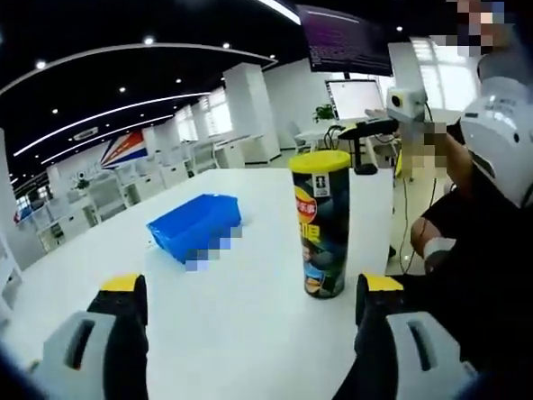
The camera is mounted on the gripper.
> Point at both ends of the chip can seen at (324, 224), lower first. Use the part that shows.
(322, 298) and (318, 150)
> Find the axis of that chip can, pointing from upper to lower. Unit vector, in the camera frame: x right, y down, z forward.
[0.18, 0.90, 0.40]
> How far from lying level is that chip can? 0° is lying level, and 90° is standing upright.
89°
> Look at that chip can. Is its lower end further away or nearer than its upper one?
Further away
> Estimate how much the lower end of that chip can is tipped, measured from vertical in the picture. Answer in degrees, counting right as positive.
2
